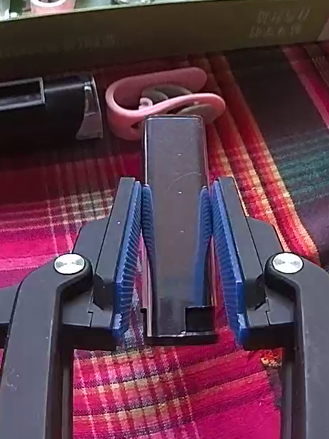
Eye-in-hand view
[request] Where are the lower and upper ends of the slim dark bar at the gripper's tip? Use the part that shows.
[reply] (x=180, y=344) and (x=175, y=113)
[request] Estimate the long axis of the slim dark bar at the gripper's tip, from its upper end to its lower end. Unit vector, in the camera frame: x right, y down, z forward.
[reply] x=0.01, y=0.95, z=-0.30
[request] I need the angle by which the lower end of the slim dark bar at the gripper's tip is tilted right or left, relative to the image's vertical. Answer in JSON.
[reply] {"direction": "right", "degrees": 1}
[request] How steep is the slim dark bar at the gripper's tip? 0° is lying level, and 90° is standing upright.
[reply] 4 degrees
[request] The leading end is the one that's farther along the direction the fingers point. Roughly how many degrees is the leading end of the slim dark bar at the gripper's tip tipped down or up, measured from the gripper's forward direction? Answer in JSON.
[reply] {"direction": "up", "degrees": 38}
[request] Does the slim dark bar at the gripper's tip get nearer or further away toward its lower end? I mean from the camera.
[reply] nearer
